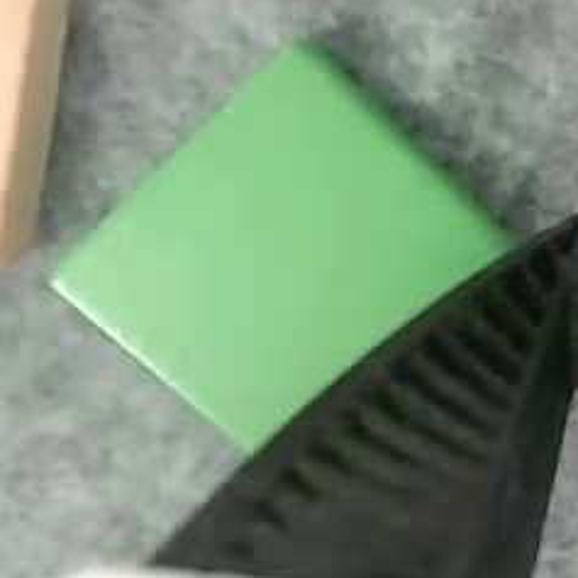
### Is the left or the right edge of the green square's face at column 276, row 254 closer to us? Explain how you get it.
Normal (right, down, forward): [-0.23, 0.20, -0.95]
Result: the right edge

